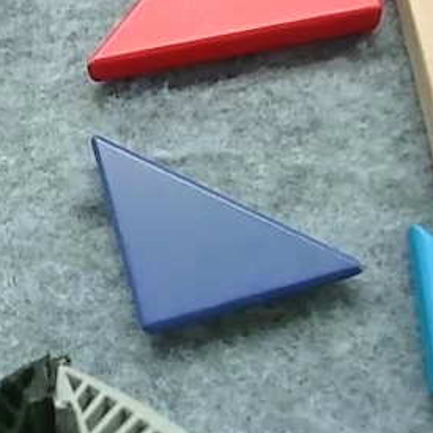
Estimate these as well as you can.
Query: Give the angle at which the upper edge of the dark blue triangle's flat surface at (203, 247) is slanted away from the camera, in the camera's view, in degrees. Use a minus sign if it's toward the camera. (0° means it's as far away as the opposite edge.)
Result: 17
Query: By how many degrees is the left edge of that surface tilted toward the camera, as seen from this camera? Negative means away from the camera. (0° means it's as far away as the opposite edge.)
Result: -3
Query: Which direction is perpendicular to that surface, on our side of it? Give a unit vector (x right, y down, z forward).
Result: (-0.03, -0.33, -0.94)
